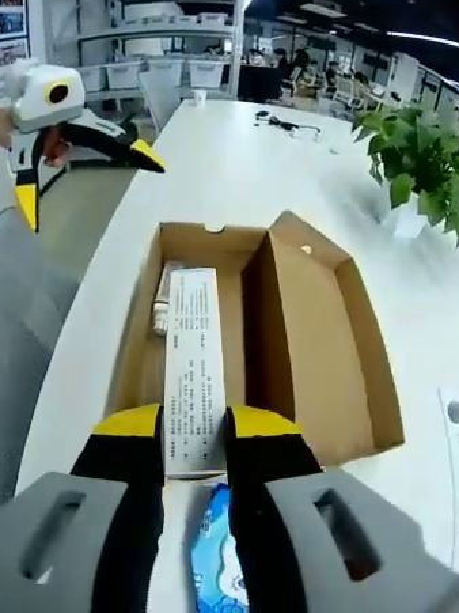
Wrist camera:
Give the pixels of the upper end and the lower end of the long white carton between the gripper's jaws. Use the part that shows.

x=196, y=268 and x=192, y=479

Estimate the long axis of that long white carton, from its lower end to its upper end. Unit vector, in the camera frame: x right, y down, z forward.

[-0.07, -0.76, 0.65]

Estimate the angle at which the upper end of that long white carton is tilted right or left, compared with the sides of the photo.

1° right

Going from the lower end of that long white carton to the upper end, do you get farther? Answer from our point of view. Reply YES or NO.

YES

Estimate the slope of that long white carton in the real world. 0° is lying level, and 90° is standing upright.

3°

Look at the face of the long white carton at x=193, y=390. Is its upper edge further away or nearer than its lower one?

Further away

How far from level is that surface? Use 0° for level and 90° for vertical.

3°

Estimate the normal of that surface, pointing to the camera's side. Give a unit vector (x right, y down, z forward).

[0.08, -0.65, -0.75]

